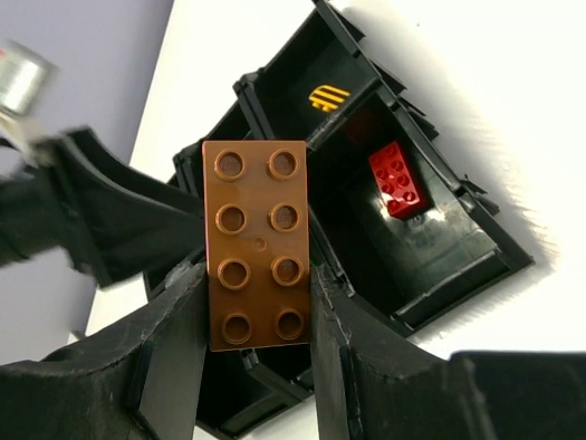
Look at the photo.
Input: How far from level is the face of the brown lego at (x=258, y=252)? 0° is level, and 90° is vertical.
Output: 53 deg
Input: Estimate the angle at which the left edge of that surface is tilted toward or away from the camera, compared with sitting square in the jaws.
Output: toward by 11 deg
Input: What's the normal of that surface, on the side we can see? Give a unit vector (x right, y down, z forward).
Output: x=0.21, y=-0.03, z=-0.98
